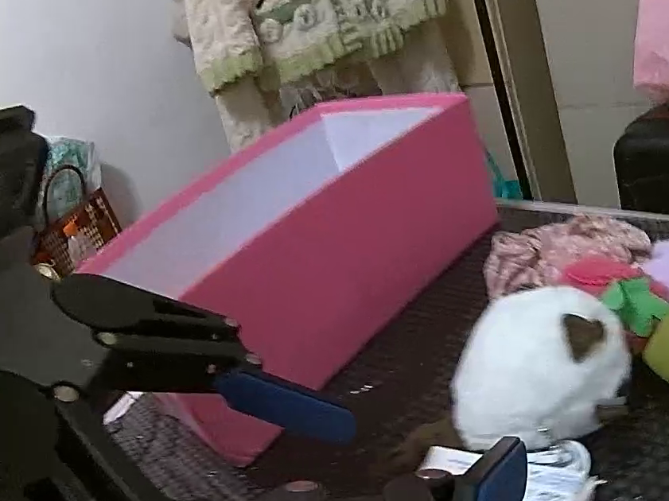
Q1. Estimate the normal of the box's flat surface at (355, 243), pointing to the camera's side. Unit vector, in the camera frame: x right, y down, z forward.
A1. [0.59, 0.13, -0.79]

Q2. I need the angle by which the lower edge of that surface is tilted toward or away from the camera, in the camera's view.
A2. 9 deg away

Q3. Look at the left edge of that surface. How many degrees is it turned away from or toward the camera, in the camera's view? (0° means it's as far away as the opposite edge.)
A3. 39 deg toward

